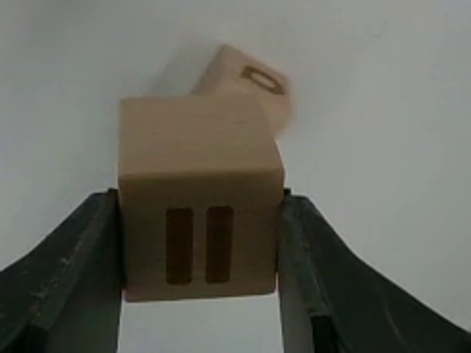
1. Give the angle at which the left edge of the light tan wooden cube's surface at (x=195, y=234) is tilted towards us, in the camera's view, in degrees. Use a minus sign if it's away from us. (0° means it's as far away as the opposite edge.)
4
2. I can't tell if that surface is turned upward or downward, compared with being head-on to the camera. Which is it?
Down.
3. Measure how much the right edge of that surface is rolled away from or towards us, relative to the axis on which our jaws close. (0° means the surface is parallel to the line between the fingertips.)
Away by 5°.
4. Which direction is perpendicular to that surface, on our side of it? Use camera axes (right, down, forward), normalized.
x=0.10, y=0.54, z=-0.83
